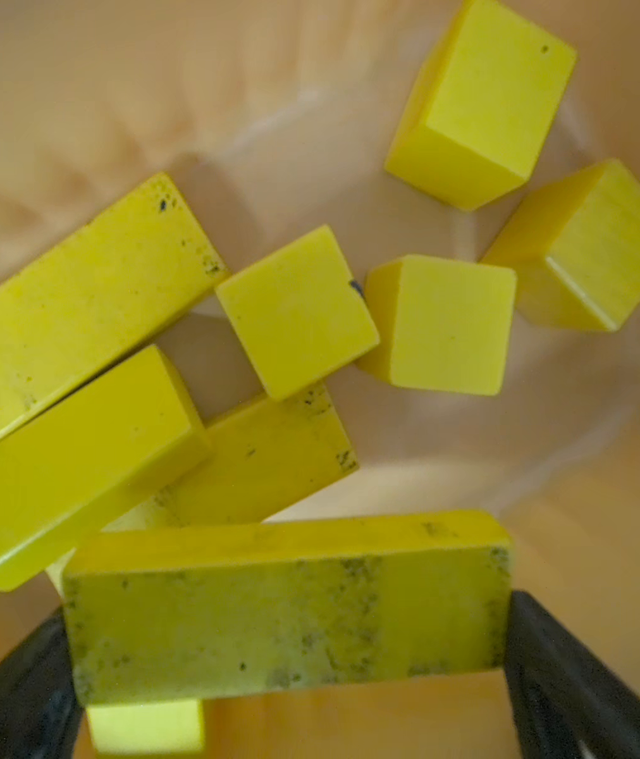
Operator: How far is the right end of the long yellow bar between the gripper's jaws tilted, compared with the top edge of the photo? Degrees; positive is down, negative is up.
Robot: -5
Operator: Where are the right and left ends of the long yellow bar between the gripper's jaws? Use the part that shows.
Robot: (x=524, y=592) and (x=55, y=630)
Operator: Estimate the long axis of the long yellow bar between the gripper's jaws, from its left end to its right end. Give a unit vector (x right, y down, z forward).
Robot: [0.99, -0.03, 0.15]
